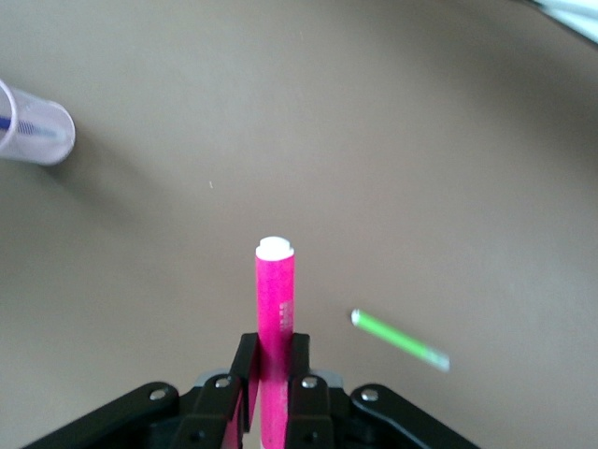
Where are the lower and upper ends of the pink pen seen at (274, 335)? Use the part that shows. (273, 448) and (275, 237)
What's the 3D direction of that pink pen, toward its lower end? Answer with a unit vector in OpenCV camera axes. [-0.03, 0.94, 0.33]
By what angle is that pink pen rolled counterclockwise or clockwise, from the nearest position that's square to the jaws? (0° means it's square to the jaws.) 3 degrees clockwise
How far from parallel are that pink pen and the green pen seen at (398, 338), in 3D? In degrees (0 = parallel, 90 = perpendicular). 65 degrees
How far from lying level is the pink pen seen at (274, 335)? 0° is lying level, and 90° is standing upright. 18 degrees
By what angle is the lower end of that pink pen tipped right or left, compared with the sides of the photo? 1 degree left
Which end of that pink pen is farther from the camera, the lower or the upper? Lower
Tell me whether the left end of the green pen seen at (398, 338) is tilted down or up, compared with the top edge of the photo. Up
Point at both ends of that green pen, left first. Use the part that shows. (351, 313) and (450, 366)
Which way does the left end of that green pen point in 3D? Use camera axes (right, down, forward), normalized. [-0.88, -0.48, -0.01]
